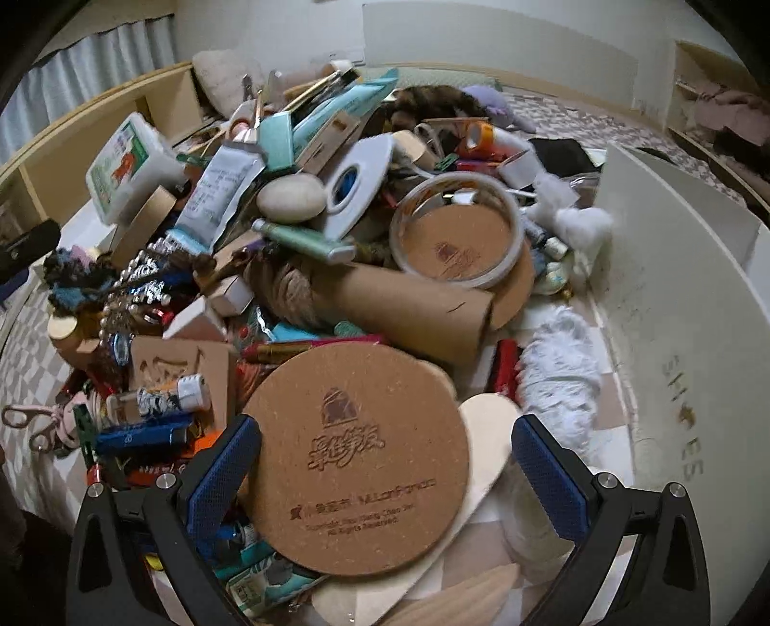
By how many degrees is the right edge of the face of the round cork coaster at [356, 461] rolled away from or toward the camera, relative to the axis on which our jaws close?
Toward the camera by 3°
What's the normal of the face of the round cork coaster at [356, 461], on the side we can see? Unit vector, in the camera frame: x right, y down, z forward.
(-0.07, -0.58, -0.81)
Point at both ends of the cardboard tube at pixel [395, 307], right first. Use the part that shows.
[484, 336] and [305, 280]
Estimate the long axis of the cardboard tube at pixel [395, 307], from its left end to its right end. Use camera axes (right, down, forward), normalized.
(0.86, 0.28, -0.43)
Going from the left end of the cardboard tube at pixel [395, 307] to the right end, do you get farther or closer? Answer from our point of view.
Closer
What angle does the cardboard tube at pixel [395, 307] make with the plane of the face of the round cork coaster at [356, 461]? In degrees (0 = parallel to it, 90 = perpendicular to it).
8°
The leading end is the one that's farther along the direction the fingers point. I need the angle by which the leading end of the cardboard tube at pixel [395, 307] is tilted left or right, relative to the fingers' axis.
Left by 61°
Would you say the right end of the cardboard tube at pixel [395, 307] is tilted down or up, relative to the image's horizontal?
Down
